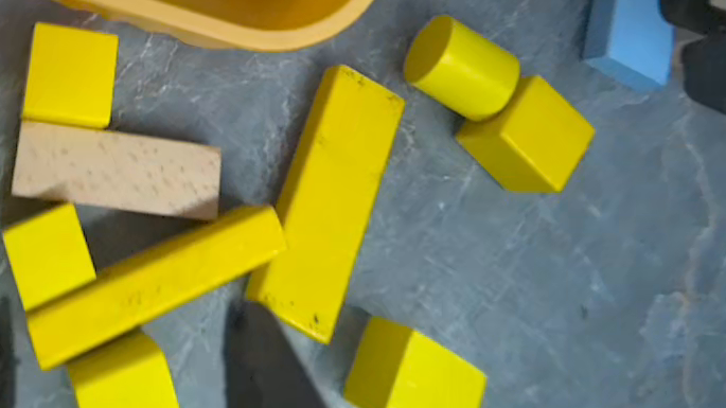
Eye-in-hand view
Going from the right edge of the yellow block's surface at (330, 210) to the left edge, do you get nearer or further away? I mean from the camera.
nearer
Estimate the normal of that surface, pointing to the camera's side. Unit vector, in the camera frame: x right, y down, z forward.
(0.47, -0.02, -0.88)
